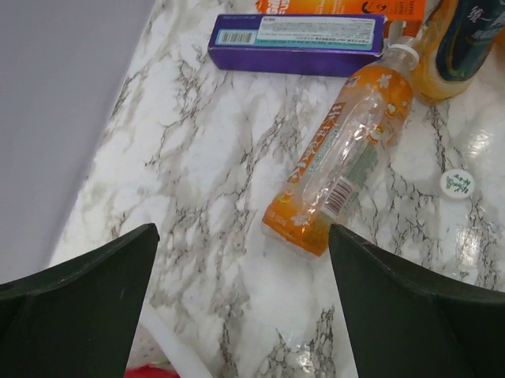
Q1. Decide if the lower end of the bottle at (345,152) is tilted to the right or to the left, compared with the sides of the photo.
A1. to the left

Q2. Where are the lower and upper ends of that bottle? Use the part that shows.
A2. (287,247) and (413,38)

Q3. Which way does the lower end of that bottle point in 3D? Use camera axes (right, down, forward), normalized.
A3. x=-0.52, y=0.85, z=-0.04

